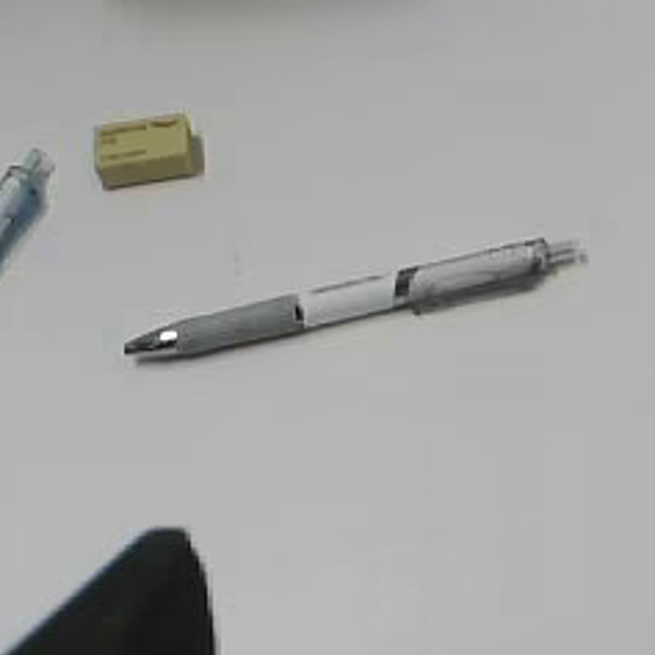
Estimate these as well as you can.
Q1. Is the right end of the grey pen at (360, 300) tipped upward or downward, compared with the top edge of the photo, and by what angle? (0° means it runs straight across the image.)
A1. 12° upward

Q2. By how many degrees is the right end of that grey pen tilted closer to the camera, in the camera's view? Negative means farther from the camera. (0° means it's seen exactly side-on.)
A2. -1

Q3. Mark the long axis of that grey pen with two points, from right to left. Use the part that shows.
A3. (583, 251) and (125, 351)

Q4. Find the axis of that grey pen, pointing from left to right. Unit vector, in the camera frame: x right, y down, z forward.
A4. [0.98, -0.22, 0.00]

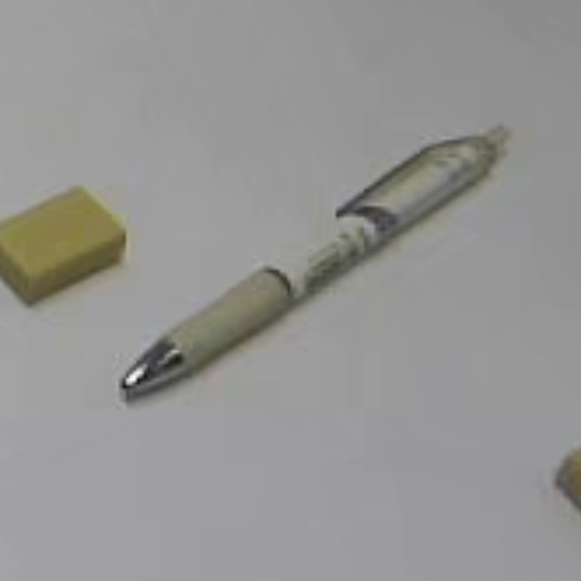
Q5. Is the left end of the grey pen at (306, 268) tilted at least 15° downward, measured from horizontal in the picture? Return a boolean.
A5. true

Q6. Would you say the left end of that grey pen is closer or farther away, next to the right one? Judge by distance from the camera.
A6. closer

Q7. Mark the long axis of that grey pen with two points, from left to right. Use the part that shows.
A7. (123, 396) and (504, 129)

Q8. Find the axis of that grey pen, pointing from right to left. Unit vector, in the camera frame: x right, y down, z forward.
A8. [-0.62, 0.47, -0.63]

